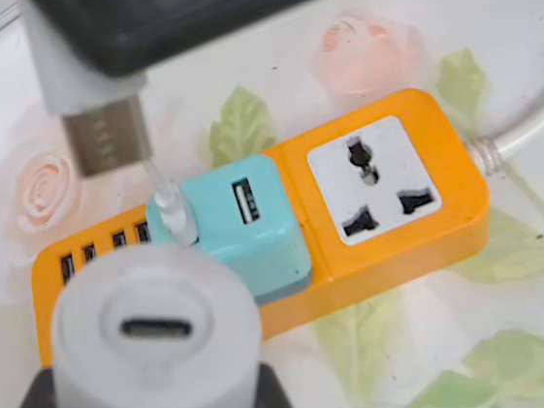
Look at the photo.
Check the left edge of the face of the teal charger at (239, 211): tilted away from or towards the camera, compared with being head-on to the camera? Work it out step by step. Normal (right, down, forward): [-0.17, -0.44, -0.88]
Result: away
